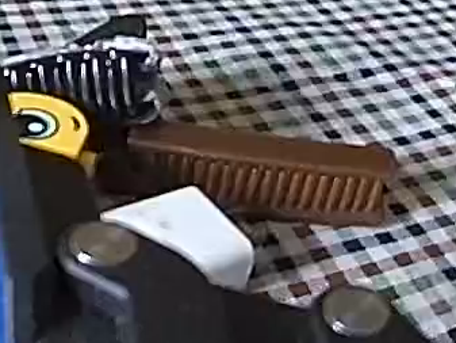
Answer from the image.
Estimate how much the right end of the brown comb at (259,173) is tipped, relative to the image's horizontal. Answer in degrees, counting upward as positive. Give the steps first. Ends: right (391,198); left (128,143)
Result: -12
